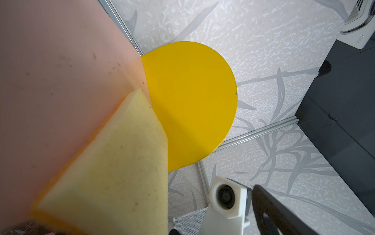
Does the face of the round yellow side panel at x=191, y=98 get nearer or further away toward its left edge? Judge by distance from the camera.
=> further away
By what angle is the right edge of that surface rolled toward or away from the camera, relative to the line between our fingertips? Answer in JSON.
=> {"direction": "toward", "degrees": 14}
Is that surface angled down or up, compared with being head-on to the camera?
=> up
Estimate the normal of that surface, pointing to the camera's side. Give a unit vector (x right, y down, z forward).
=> (-0.23, -0.24, -0.94)
